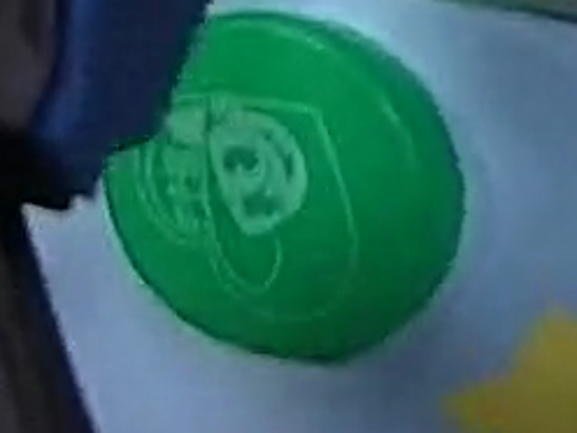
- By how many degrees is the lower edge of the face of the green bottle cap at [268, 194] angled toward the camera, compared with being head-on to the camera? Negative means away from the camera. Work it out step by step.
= Normal (right, down, forward): [-0.44, 0.11, -0.89]
Result: -6
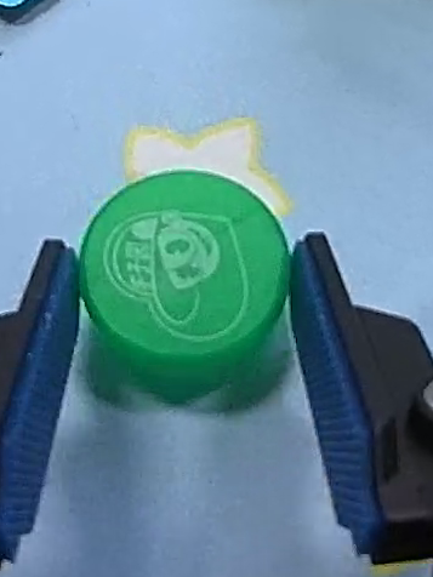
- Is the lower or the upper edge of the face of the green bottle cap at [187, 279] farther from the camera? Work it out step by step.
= Normal (right, down, forward): [0.00, -0.30, -0.95]
Result: the upper edge
